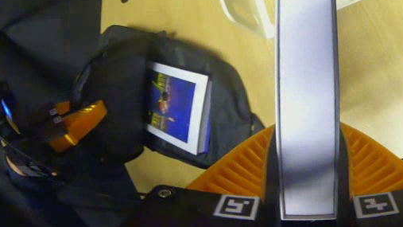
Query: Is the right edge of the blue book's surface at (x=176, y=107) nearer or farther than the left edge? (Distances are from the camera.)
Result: nearer
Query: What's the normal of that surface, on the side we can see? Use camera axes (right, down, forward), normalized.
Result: x=-0.64, y=0.09, z=-0.77
